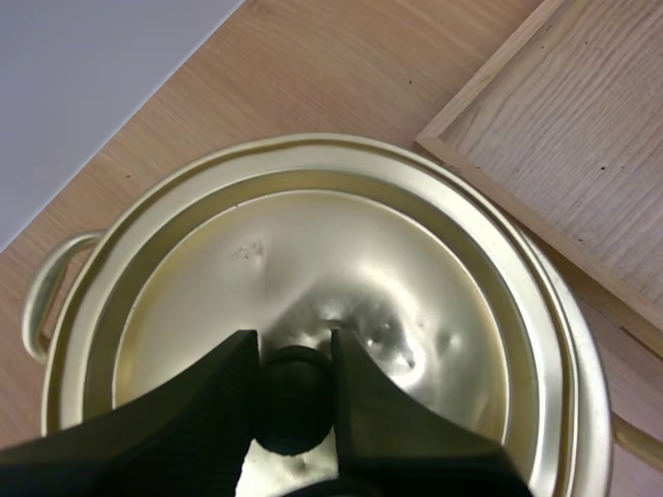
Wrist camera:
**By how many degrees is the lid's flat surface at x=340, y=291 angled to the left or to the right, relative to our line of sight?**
5° to the left.

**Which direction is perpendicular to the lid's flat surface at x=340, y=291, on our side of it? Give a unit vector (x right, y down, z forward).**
(-0.10, -0.11, -0.99)

